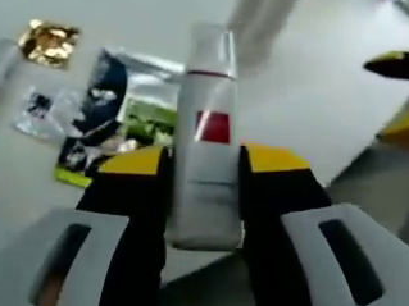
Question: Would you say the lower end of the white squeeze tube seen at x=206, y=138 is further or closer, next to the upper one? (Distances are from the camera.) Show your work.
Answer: Ends: lower x=201, y=250; upper x=208, y=25
Axis, upper to lower (right, down, forward): (-0.03, 0.95, -0.30)
Result: Closer.

